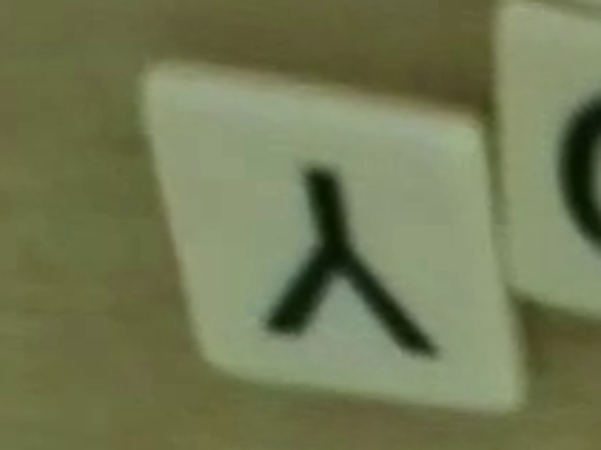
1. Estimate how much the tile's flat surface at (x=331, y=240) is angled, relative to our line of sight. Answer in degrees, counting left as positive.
22
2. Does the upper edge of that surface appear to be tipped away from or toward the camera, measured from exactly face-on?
toward the camera
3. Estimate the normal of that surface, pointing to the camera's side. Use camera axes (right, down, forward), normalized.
[-0.36, 0.36, -0.86]
